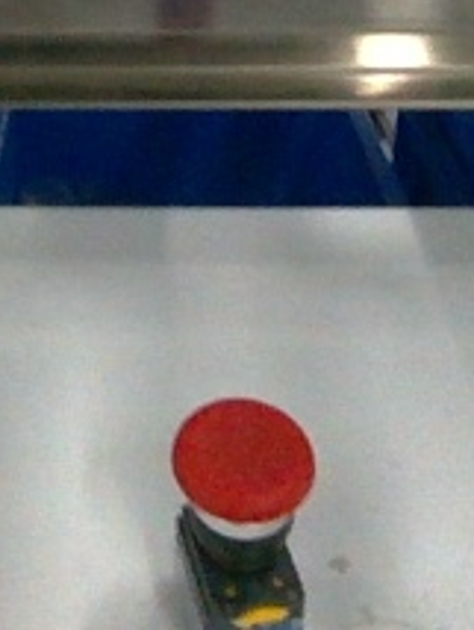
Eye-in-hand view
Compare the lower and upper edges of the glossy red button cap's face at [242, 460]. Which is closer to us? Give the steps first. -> Normal (right, down, forward): x=0.09, y=-0.62, z=-0.78
Result: lower
